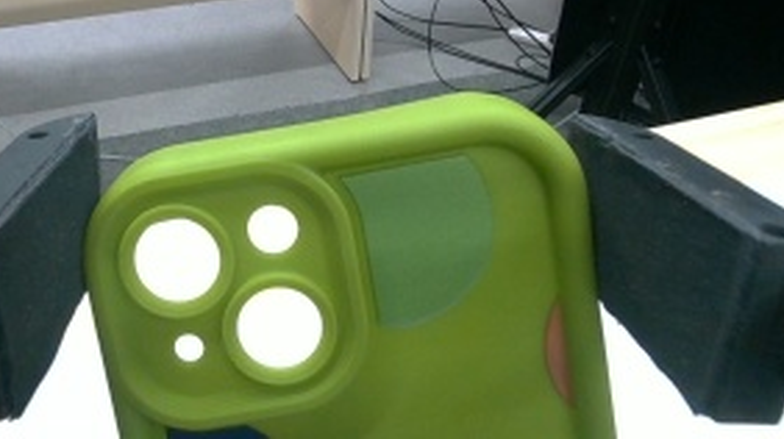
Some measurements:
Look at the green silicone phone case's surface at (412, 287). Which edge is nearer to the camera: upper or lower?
Upper.

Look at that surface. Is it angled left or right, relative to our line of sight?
Right.

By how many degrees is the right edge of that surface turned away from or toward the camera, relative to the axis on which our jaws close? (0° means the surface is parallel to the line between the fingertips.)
0°.

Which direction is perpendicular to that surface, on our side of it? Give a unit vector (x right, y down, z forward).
[0.18, 0.26, -0.95]

